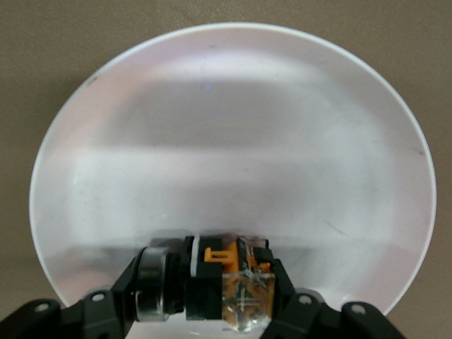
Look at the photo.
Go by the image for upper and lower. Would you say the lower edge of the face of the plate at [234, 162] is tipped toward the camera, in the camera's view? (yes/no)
no
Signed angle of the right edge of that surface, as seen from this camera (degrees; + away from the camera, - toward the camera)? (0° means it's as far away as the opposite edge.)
3
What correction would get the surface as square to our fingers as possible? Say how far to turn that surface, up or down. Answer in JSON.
{"turn": "up", "degrees": 14}
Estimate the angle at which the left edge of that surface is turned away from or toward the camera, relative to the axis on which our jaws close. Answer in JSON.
{"direction": "none", "degrees": 0}
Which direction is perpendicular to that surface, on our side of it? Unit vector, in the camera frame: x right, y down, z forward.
(0.01, 0.35, -0.94)
